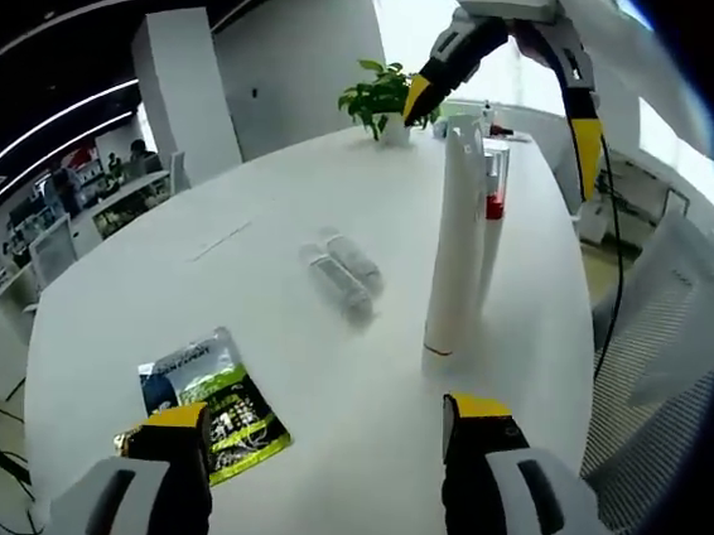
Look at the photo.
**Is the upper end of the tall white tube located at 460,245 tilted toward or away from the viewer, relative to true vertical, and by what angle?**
1° toward

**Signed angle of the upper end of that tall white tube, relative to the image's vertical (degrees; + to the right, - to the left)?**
6

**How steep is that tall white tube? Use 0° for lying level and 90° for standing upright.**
89°

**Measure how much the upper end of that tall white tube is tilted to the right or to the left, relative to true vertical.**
1° left

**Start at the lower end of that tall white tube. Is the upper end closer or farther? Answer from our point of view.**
closer

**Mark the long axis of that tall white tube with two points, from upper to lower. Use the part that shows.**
463,115 and 435,373

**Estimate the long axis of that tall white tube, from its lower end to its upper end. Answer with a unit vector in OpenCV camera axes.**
(-0.11, -0.80, -0.59)

